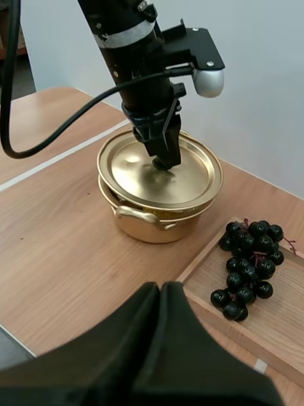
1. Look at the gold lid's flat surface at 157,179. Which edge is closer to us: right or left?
Left.
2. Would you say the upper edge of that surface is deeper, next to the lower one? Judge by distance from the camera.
Yep.
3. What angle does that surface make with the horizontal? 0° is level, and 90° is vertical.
8 degrees.
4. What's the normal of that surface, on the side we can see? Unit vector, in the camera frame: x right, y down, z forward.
x=0.19, y=-0.70, z=-0.69
